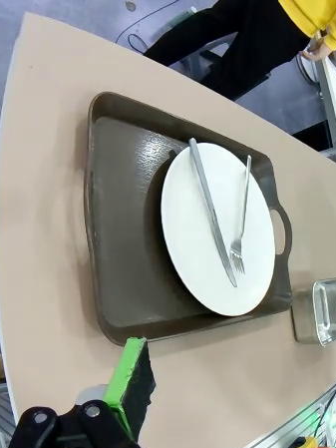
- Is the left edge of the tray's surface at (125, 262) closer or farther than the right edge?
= closer
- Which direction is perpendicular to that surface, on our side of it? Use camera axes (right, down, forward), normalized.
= x=0.61, y=-0.19, z=-0.77
